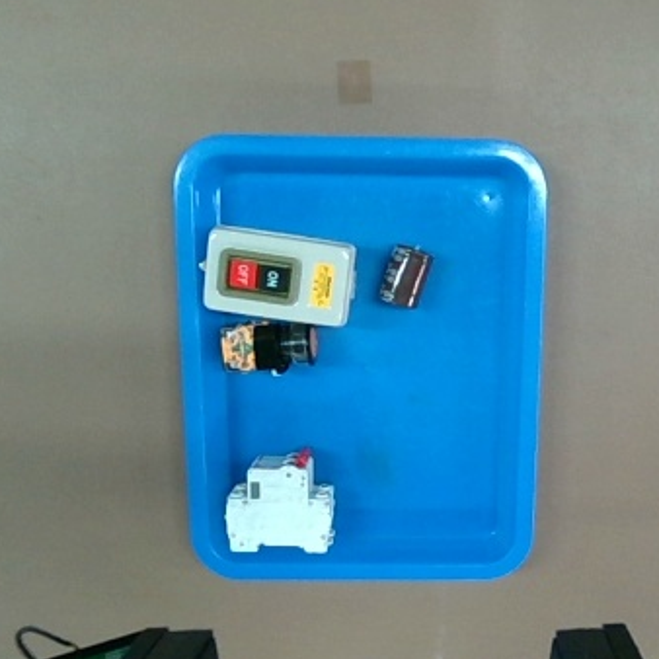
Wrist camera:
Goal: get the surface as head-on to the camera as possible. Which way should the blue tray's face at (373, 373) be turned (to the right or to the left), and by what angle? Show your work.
Normal (right, down, forward): [-0.10, 0.13, -0.99]
Result: Turn it right by 3°.
